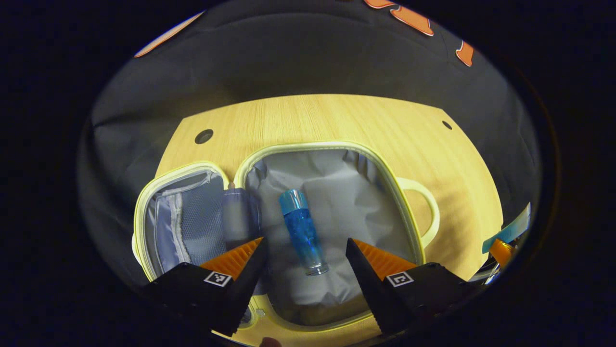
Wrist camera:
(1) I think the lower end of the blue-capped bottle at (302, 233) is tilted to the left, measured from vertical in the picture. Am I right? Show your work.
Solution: Ends: lower (318, 274); upper (287, 190)
Result: no
